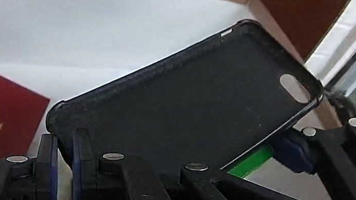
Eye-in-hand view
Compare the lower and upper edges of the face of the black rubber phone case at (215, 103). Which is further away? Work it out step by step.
Normal (right, down, forward): [0.16, -0.61, -0.78]
Result: upper

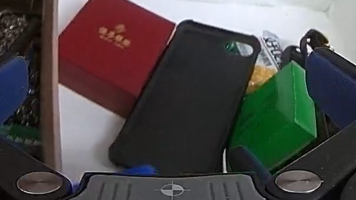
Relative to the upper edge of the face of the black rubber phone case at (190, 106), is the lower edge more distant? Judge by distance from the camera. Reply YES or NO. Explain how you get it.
Normal (right, down, forward): [0.09, -0.52, -0.85]
Result: NO

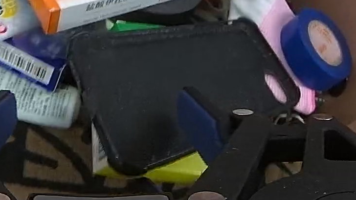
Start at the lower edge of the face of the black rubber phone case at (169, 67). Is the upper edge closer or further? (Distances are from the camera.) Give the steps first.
Normal (right, down, forward): [0.49, -0.51, -0.71]
Result: further

